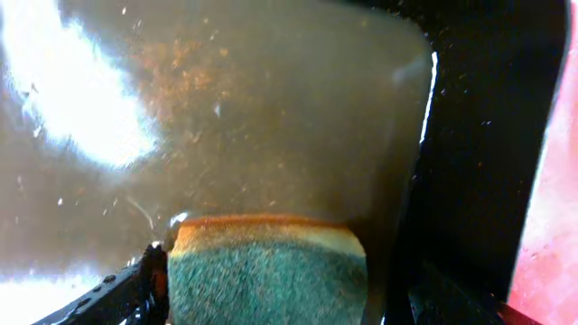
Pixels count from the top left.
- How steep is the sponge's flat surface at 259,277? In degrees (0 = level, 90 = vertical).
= 5 deg
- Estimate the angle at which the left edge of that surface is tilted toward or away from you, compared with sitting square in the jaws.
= 9 deg toward me
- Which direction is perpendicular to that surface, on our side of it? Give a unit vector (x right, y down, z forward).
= (0.15, 0.00, -0.99)
